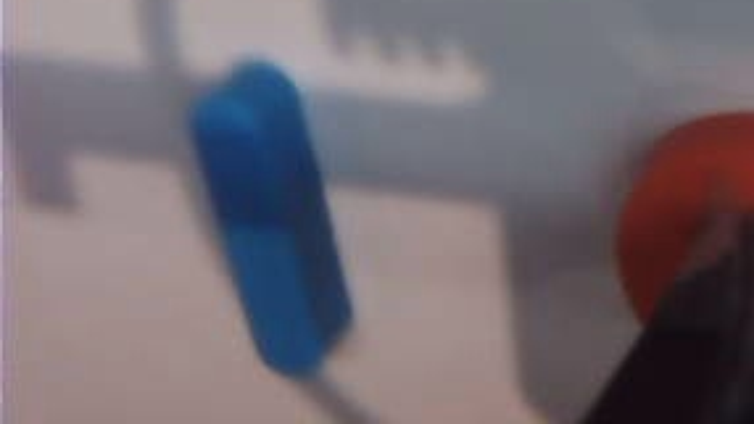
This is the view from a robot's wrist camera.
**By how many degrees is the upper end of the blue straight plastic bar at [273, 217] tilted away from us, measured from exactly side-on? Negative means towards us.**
-36

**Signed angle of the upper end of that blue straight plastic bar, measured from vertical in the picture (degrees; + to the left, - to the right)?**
15

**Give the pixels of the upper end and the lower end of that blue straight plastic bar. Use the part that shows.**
[232, 68] and [316, 371]

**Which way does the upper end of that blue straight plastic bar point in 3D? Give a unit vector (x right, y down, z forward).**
[-0.22, -0.77, -0.60]

